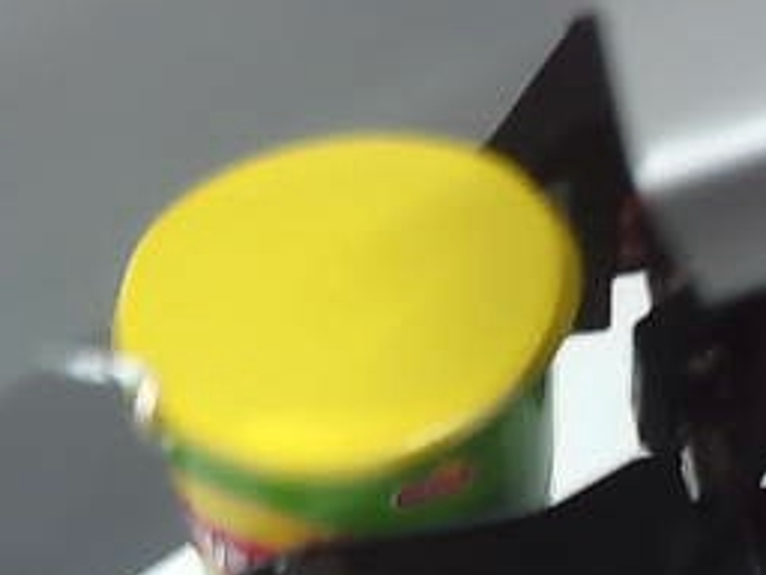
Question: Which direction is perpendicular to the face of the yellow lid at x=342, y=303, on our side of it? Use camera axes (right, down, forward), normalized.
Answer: (-0.06, -0.65, -0.75)

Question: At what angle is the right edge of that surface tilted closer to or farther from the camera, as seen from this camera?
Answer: 7° closer to the camera

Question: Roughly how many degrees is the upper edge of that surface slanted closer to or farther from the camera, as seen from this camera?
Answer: 40° farther from the camera

